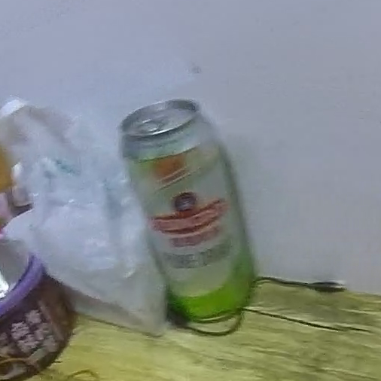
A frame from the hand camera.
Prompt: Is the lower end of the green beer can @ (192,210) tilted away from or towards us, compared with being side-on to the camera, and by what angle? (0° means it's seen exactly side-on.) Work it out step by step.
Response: Ends: lower (221,321); upper (159,101)
Axis, upper to lower (right, down, forward): (0.23, 0.86, 0.46)
Result: 30 degrees away

